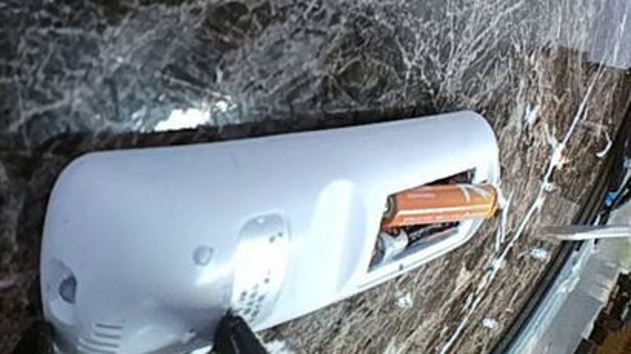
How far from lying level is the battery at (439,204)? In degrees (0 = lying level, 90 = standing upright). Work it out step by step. Ends: right (497,197); left (382,210)
Axis, left to right (right, down, forward): x=0.80, y=0.00, z=0.60
Up: x=0.70, y=0.35, z=-0.62
Result: 11 deg
